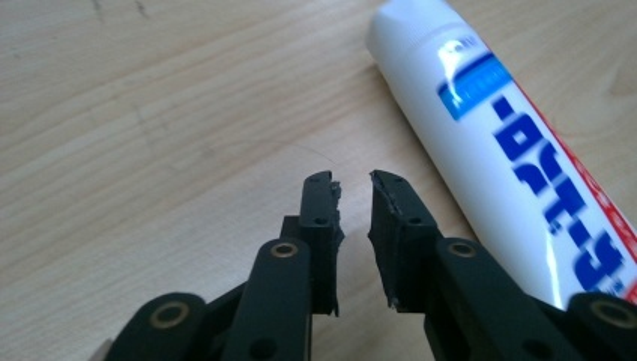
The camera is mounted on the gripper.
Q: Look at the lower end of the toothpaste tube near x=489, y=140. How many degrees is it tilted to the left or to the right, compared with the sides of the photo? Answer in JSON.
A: {"direction": "right", "degrees": 36}
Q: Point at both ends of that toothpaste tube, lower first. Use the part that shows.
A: x=612, y=308 and x=387, y=1
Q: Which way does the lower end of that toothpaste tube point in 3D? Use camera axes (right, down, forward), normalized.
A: x=0.50, y=0.84, z=-0.20
